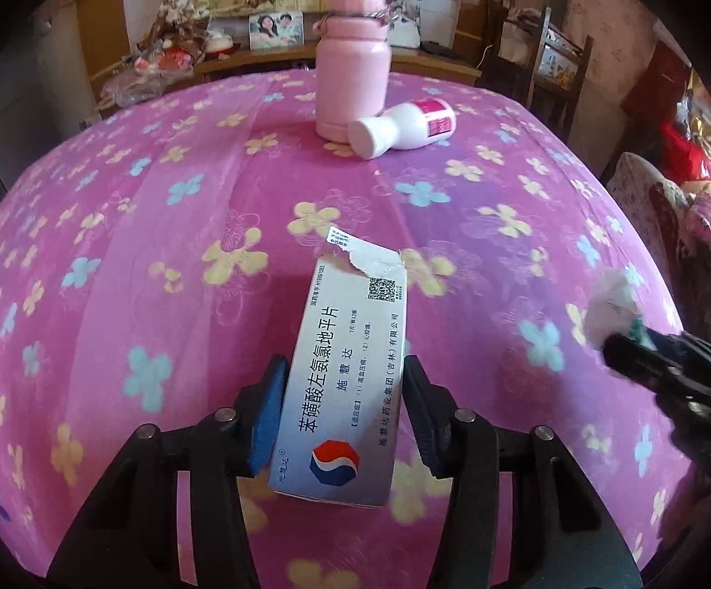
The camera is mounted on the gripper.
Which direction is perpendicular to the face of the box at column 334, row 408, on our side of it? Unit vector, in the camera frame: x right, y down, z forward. [0.06, -0.57, -0.82]
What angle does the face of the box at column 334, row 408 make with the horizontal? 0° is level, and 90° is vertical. 3°
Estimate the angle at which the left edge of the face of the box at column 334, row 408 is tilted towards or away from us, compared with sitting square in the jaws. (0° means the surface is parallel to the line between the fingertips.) 0°
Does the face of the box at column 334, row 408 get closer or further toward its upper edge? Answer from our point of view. further
